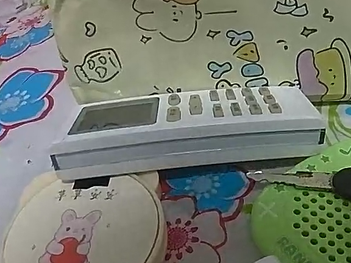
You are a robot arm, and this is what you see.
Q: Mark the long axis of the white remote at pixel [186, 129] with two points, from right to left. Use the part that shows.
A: [324, 117] and [50, 151]
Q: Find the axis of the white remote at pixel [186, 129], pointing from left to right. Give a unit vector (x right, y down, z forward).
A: (0.99, -0.12, -0.01)
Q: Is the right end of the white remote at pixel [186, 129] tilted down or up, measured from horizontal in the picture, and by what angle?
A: 7° up
